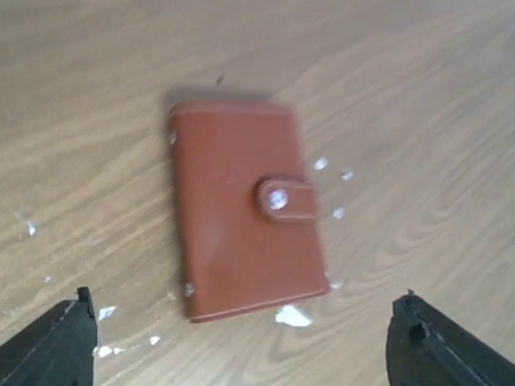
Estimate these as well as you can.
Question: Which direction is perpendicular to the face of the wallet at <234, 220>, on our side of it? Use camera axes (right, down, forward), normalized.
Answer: [0.54, -0.17, -0.82]

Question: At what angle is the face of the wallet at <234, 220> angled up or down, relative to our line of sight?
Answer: up by 8 degrees

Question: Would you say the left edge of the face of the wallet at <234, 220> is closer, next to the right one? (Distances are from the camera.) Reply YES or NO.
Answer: YES

